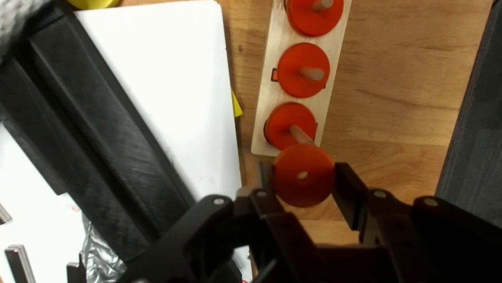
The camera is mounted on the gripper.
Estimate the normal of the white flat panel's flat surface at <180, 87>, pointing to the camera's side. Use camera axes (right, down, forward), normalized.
x=0.09, y=0.31, z=-0.95

